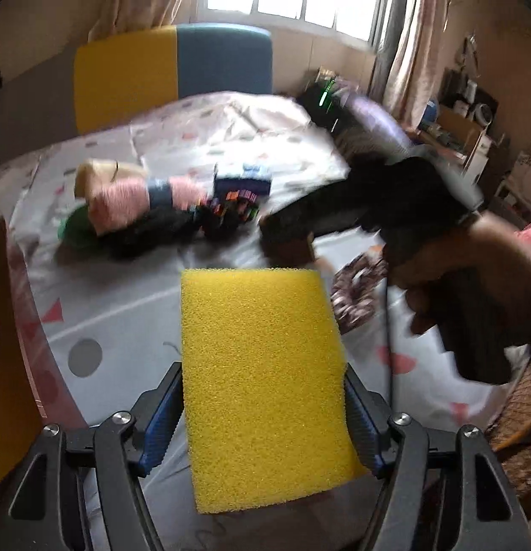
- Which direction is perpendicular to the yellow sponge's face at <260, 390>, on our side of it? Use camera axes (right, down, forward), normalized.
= [0.17, -0.60, -0.78]
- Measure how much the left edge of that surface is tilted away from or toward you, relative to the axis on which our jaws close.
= toward by 8 degrees
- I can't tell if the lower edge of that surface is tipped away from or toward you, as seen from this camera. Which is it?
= toward
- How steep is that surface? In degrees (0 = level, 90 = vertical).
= 6 degrees
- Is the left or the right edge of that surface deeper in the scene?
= right
